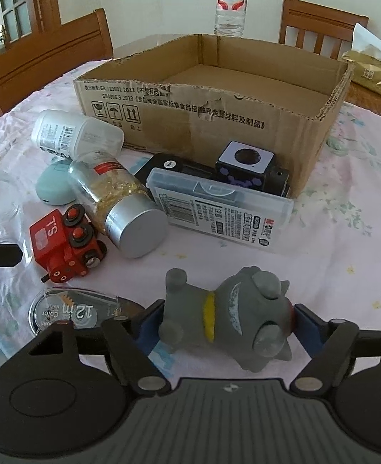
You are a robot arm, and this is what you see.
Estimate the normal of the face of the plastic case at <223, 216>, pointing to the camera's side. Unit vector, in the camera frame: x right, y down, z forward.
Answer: [-0.36, 0.84, -0.41]
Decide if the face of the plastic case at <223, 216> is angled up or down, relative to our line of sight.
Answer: Down
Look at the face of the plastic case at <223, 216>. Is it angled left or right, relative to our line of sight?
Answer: Left
